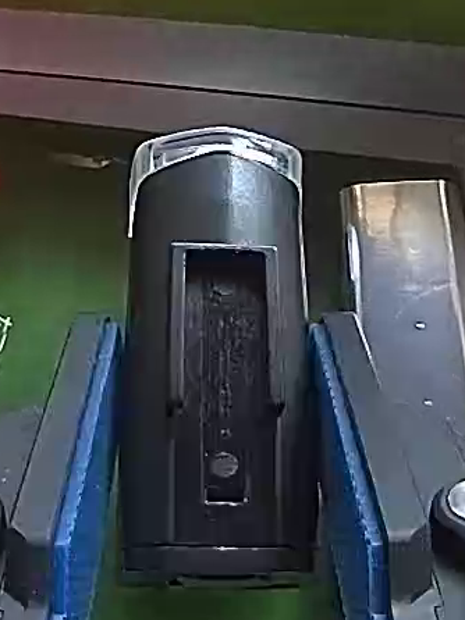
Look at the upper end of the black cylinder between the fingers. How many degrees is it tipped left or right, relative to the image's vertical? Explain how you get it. Ends: upper [211, 133]; lower [221, 582]
Result: left by 1 deg
